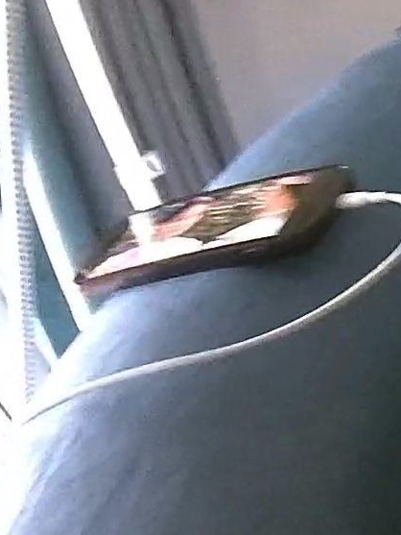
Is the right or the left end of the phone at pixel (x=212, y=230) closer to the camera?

Right.

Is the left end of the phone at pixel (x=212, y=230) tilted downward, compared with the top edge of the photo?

Yes.

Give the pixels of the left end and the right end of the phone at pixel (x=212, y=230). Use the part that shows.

(x=76, y=281) and (x=353, y=192)

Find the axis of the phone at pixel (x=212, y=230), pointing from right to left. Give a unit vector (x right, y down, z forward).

(-0.88, 0.23, 0.41)

